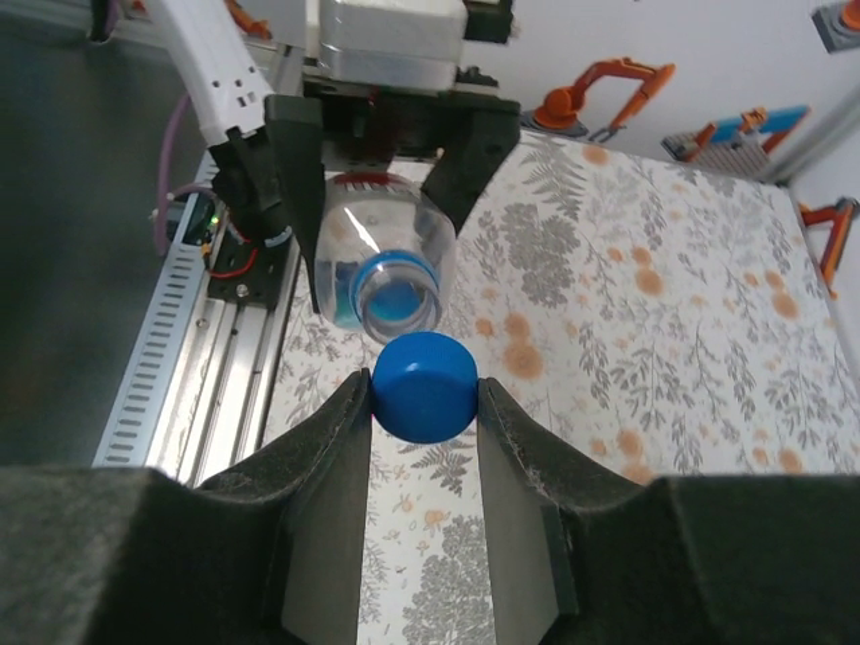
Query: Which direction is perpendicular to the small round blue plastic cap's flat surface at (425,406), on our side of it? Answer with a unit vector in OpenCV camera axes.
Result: (0.01, 0.49, -0.87)
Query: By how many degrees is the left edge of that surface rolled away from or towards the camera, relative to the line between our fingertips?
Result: 1 degree towards
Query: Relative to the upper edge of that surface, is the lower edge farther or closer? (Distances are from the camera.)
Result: farther
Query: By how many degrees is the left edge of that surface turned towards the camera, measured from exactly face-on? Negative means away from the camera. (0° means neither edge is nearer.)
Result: 1
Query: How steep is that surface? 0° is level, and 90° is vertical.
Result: 58 degrees
